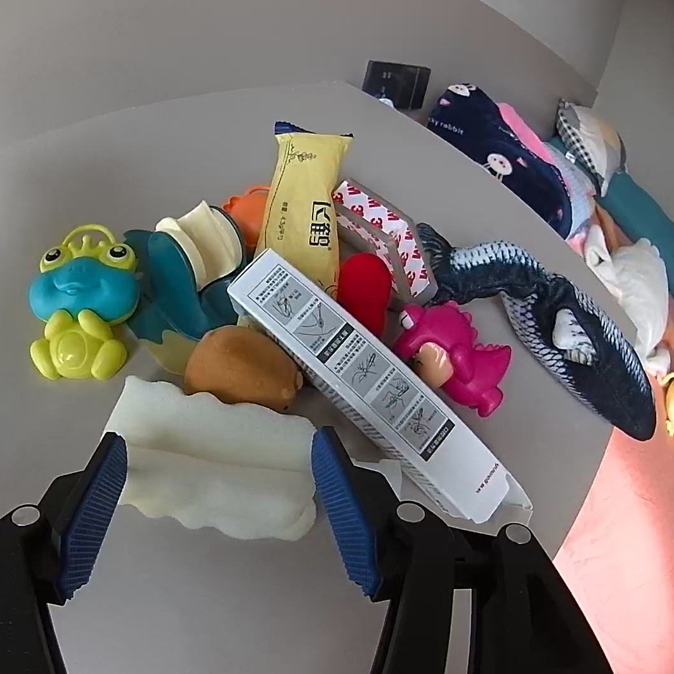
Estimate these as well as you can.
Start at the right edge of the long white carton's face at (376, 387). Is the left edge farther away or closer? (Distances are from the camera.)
Closer
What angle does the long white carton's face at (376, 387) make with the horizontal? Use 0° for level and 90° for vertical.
26°
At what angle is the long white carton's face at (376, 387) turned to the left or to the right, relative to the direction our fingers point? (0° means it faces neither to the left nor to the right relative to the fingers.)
To the left by 11°
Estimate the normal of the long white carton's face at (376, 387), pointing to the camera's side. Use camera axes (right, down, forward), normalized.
[0.13, -0.19, -0.97]
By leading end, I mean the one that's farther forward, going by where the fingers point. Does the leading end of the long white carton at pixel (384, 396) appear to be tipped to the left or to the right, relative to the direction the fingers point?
To the left
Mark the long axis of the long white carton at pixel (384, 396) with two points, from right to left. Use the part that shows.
(510, 530) and (245, 268)
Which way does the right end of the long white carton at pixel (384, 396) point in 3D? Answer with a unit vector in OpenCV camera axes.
[0.74, 0.68, -0.03]
